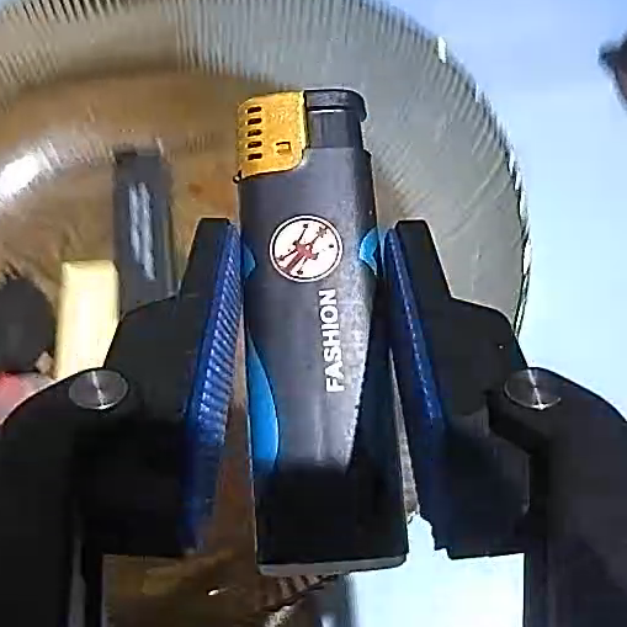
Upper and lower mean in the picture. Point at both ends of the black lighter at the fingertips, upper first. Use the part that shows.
x=301, y=91 and x=329, y=573
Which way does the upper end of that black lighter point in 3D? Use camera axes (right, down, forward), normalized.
(-0.06, -0.96, 0.28)
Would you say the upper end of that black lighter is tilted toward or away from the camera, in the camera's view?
away
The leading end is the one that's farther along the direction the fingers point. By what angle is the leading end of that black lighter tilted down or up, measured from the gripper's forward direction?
up by 39 degrees
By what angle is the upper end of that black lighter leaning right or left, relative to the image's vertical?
left by 3 degrees
